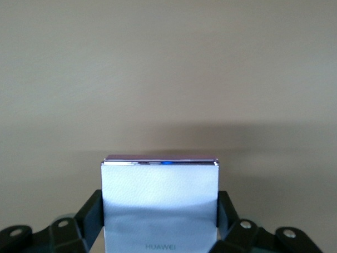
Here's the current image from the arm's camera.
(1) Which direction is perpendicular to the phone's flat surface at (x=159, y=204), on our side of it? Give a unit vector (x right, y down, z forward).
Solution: (-0.06, 0.13, -0.99)
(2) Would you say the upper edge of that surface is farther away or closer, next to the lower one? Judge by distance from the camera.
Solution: closer
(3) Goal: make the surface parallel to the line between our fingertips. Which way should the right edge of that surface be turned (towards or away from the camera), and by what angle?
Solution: turn it 1° away from the camera
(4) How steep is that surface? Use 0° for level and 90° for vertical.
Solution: 2°
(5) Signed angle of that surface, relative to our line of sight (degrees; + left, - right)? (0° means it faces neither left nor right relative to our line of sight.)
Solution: 6
